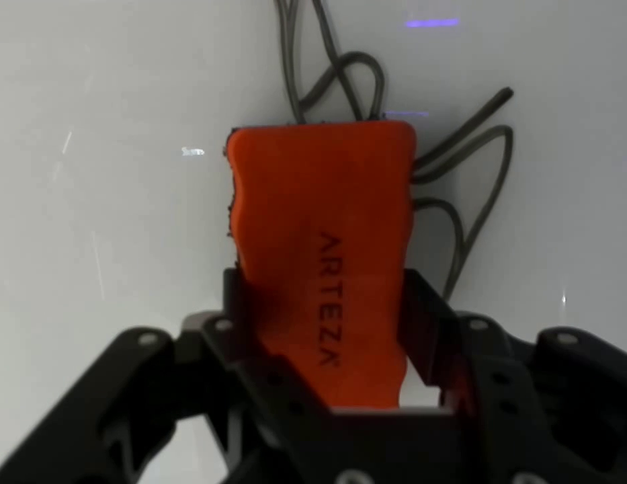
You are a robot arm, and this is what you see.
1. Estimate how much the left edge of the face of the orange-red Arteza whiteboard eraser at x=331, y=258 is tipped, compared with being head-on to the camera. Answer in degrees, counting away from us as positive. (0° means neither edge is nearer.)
-12
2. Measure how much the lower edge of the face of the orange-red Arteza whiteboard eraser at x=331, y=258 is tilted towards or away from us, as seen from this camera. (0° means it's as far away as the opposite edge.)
18 deg away
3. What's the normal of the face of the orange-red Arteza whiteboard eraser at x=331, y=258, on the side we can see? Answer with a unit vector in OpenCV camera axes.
x=0.16, y=0.26, z=-0.95
